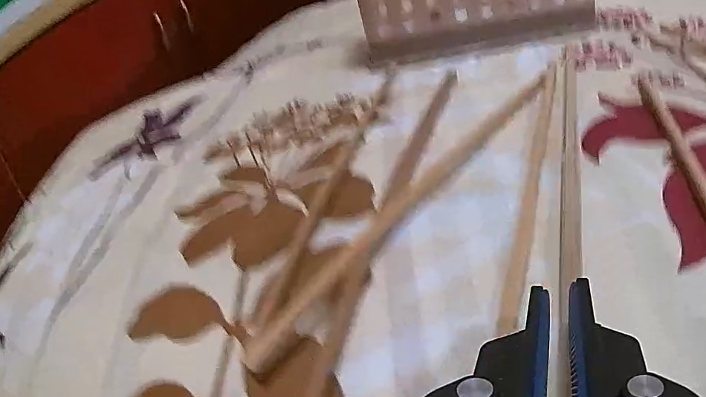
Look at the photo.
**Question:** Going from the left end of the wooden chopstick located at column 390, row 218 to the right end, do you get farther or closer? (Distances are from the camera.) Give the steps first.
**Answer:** Ends: right column 547, row 78; left column 244, row 365
Axis, left to right (right, down, forward): x=0.69, y=-0.57, z=0.44
Result: farther

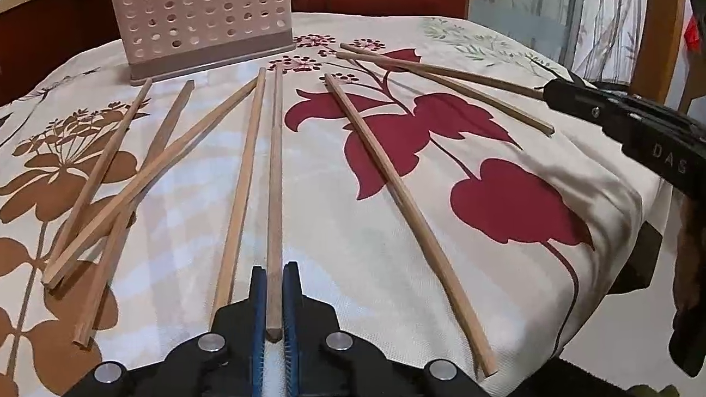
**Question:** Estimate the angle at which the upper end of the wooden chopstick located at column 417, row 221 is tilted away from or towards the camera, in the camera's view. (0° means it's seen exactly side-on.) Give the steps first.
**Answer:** Ends: upper column 325, row 75; lower column 490, row 375
Axis, lower to upper (right, down, forward): x=-0.31, y=-0.68, z=0.66
Result: 44° away

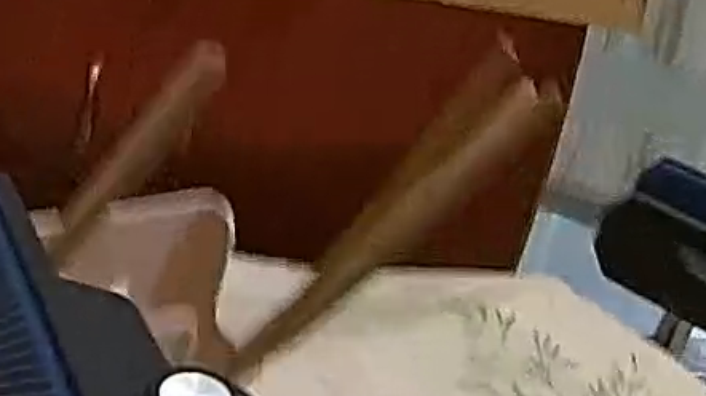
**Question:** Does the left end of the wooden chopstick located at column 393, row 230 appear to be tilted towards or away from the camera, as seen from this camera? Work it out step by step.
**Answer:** Ends: left column 228, row 369; right column 544, row 77
Axis, right to left (right, down, forward): x=-0.74, y=0.65, z=0.19
Result: away

